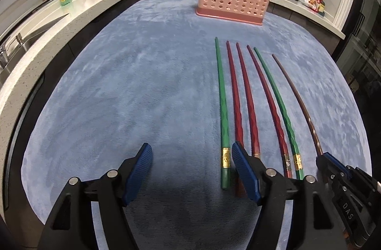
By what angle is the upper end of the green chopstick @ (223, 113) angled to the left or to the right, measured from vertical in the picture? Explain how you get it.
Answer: Ends: upper (216, 37); lower (225, 189)
Result: 3° left.
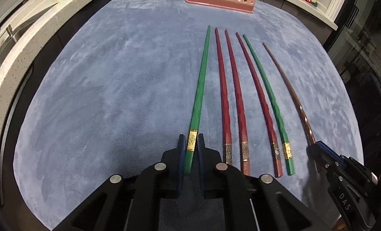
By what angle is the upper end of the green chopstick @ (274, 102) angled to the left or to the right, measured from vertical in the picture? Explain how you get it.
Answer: Ends: upper (243, 34); lower (291, 175)
Result: 19° left.
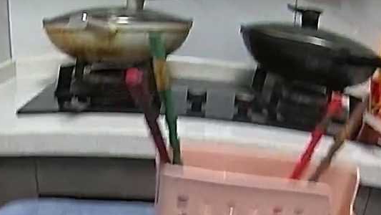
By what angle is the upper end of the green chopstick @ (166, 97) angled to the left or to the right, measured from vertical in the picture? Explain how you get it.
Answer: Ends: upper (153, 32); lower (178, 164)
Result: 11° left.
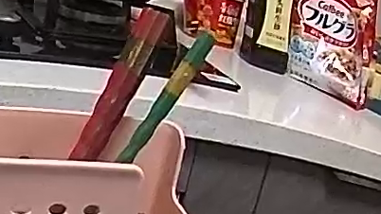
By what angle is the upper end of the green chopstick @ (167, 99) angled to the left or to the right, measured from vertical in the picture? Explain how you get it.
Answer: Ends: upper (211, 33); lower (120, 165)
Result: 35° right.
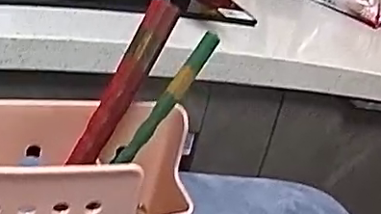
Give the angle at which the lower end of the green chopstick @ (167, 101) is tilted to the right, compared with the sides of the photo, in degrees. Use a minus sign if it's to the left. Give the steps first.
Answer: Ends: lower (116, 168); upper (214, 34)
Result: -36
